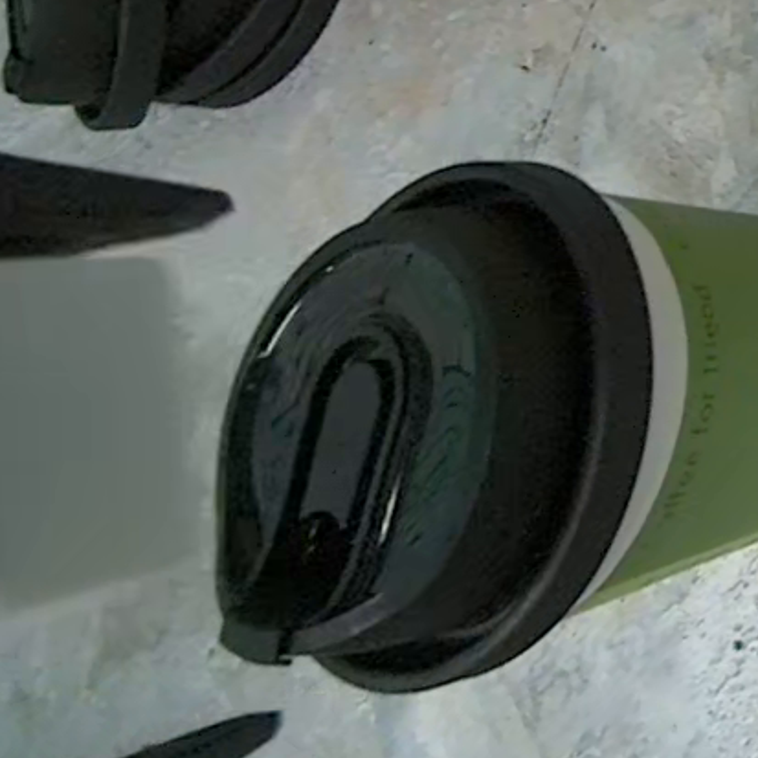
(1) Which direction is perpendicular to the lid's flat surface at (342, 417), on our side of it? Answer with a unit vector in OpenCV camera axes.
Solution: (-0.82, -0.06, -0.57)
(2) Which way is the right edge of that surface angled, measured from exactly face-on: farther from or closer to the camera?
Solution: Closer.
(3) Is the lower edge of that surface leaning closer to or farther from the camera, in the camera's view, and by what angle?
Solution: Closer by 4°.
